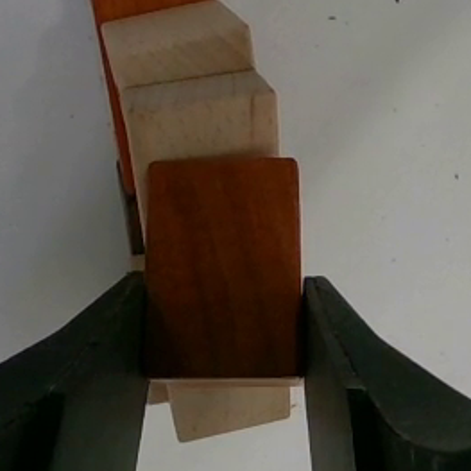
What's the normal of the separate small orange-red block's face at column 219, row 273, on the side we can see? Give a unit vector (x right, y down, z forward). (-0.03, -0.15, -0.99)
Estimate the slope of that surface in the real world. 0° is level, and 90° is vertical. 41°.
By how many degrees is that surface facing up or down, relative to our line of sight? 6° up.
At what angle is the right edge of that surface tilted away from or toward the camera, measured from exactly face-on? 3° toward.
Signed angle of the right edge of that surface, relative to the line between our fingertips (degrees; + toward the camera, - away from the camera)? 0
